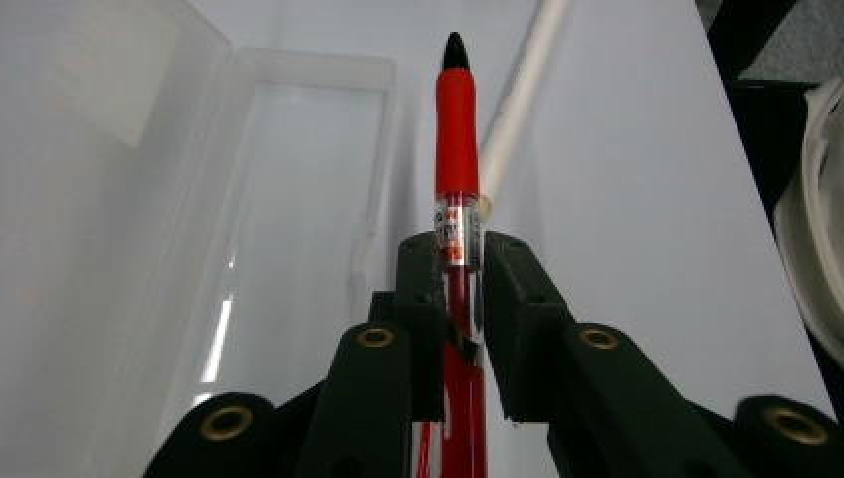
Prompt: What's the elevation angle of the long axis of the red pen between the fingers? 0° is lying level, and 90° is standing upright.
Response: 6°

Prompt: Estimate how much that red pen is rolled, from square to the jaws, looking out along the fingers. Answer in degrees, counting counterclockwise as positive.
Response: 1

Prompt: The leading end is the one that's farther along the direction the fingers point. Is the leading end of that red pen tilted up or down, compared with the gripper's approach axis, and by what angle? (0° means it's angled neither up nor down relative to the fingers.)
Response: 59° up

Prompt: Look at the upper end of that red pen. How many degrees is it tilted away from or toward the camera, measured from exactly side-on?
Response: 14° away from the camera

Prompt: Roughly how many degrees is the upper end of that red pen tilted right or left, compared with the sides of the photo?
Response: 2° left

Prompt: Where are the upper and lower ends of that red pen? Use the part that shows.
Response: column 452, row 32 and column 469, row 477

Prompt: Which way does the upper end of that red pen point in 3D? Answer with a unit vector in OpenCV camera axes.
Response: [-0.02, -0.97, 0.23]

